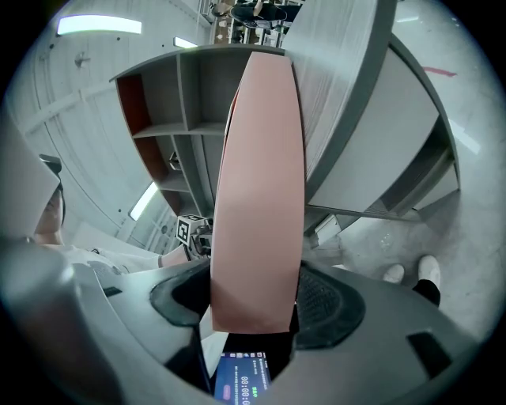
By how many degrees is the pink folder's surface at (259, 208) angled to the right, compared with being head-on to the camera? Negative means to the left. 7
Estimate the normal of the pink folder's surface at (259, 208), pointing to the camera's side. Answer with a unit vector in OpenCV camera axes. x=0.06, y=-0.13, z=-0.99
